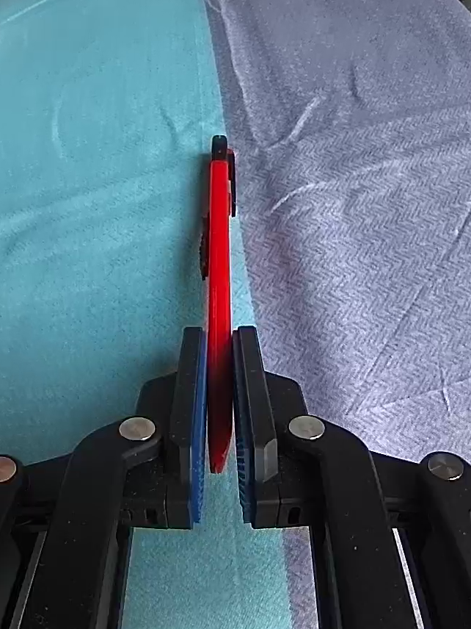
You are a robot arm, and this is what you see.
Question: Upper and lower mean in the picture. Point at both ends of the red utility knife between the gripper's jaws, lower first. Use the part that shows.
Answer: (218, 472) and (219, 136)

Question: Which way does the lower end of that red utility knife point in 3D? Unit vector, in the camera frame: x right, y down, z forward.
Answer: [0.02, 0.87, -0.50]

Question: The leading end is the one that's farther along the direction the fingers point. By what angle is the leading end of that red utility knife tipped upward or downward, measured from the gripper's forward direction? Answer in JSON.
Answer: {"direction": "up", "degrees": 33}

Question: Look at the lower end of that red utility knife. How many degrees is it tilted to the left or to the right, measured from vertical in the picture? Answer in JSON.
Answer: {"direction": "none", "degrees": 0}

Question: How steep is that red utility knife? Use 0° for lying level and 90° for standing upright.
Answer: 7°.

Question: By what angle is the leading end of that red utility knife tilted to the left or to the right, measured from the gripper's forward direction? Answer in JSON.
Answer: {"direction": "none", "degrees": 0}

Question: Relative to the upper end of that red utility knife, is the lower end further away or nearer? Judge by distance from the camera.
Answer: Nearer.

